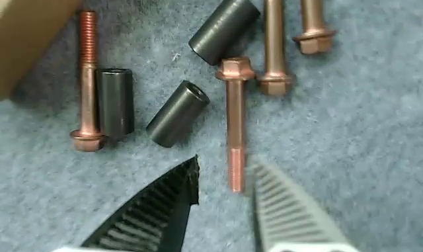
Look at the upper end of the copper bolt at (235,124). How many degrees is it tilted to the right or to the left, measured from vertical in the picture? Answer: 1° left
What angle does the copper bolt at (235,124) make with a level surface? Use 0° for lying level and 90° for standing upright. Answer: 7°
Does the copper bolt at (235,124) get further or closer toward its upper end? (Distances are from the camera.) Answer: Closer
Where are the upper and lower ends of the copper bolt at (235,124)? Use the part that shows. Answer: (235,57) and (237,192)
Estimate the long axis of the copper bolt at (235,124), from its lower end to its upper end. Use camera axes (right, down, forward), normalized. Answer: x=-0.04, y=-0.93, z=-0.37
